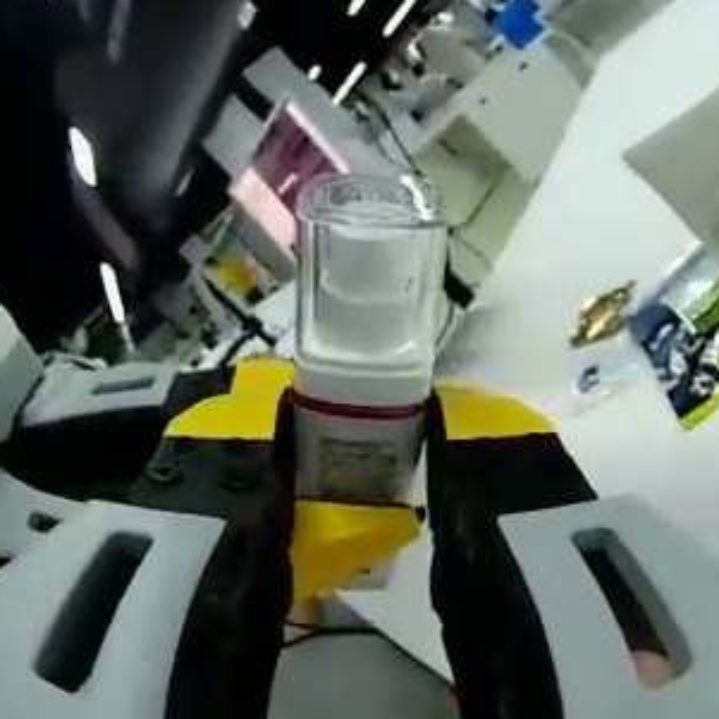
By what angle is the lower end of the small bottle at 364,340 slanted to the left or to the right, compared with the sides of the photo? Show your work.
Ends: lower 354,503; upper 372,176
Result: 3 degrees left

